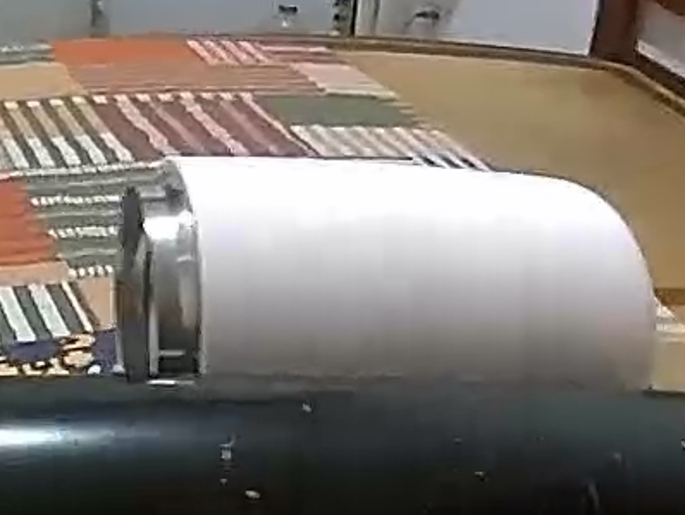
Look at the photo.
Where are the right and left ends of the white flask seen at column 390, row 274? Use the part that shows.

column 662, row 283 and column 114, row 281

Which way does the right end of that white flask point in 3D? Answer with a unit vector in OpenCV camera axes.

x=0.93, y=-0.02, z=0.36

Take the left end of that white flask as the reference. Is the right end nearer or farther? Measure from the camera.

farther

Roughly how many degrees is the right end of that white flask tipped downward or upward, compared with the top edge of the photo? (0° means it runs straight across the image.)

0 deg

